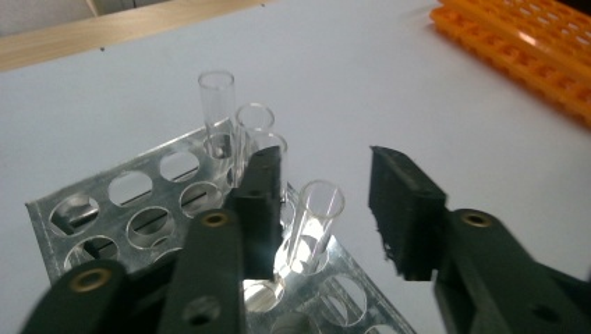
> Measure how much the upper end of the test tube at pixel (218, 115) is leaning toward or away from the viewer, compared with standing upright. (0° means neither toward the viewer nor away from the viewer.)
toward by 2°
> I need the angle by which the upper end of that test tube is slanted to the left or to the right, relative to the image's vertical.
left by 1°
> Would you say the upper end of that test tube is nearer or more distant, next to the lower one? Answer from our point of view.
nearer
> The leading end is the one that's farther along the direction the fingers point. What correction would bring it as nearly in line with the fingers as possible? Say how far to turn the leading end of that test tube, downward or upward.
turn it up by 54°
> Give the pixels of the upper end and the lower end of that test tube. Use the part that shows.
(217, 71) and (219, 158)
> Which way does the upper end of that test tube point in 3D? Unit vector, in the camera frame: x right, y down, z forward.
(0.19, -0.57, -0.80)
